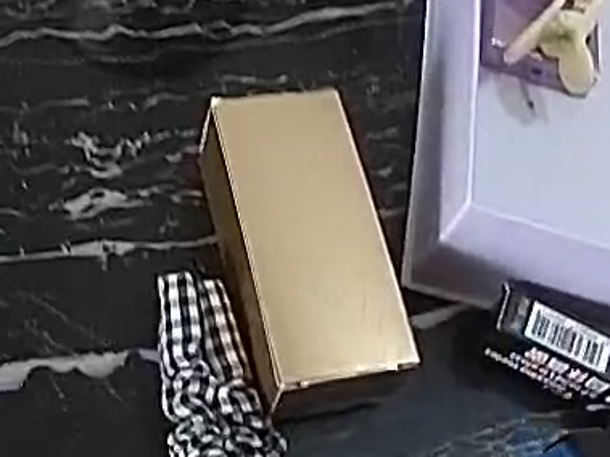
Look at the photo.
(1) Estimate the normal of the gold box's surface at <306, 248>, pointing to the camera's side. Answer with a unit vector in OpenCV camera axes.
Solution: (0.21, -0.46, -0.86)
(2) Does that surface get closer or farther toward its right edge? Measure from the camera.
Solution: farther
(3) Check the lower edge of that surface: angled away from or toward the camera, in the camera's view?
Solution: toward
